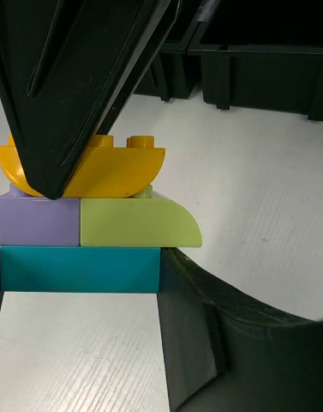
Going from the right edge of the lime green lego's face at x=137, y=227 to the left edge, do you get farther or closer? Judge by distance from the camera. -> Closer
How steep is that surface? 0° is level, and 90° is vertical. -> 41°
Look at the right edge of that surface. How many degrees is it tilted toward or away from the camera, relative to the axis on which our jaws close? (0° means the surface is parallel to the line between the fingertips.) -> Away by 1°
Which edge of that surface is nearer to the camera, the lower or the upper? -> Upper
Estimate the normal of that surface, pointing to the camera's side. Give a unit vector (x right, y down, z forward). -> x=0.22, y=0.09, z=-0.97
